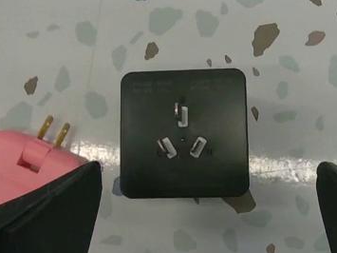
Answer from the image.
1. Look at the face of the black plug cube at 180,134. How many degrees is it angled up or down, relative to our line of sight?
6 degrees up.
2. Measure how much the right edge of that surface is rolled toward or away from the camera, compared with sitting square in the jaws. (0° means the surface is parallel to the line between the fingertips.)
3 degrees toward the camera.
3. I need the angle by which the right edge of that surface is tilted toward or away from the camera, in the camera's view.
8 degrees toward the camera.
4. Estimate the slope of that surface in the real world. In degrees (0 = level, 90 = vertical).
2 degrees.
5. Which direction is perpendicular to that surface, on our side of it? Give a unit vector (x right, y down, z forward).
[-0.16, -0.13, -0.98]
